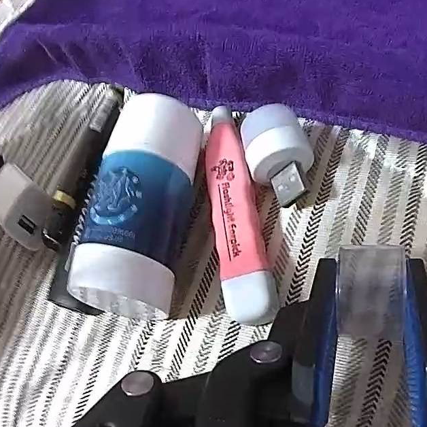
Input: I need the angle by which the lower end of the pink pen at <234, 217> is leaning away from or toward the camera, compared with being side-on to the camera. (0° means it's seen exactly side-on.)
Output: Toward the camera by 33°.
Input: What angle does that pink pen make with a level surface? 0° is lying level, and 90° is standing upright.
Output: 2°.
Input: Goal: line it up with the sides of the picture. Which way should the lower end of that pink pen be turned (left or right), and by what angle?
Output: Turn it left by 10°.
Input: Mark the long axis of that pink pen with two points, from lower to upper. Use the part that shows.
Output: <258, 325> and <218, 108>
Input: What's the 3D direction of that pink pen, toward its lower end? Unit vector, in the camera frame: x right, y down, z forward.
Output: (0.12, 0.85, -0.52)
